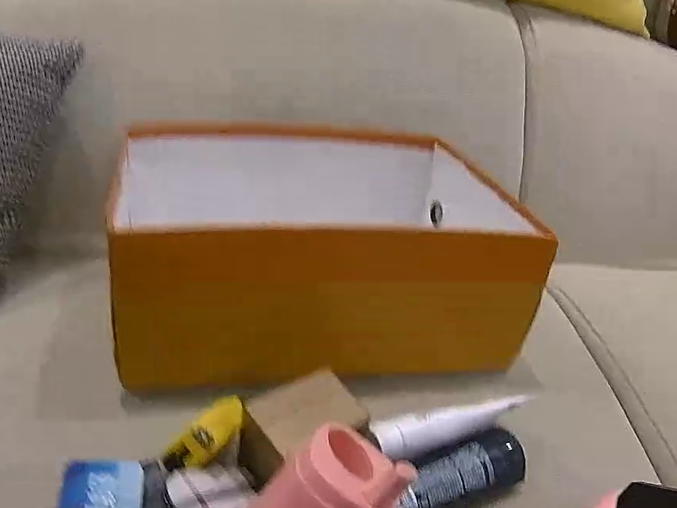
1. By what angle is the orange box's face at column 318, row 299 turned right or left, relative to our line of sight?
right by 16 degrees
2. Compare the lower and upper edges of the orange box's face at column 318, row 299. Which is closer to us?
upper
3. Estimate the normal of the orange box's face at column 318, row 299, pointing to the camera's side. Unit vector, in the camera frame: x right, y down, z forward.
(0.25, 0.52, -0.82)
